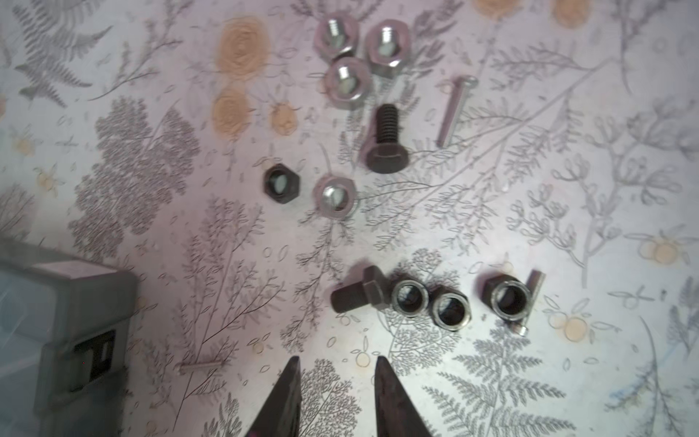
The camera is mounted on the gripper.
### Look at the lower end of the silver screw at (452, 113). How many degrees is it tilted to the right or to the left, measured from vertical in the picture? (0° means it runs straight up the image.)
19° to the left.

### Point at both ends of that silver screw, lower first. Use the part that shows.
(440, 148) and (466, 74)

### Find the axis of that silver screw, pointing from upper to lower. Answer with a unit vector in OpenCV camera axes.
[-0.33, 0.94, 0.04]

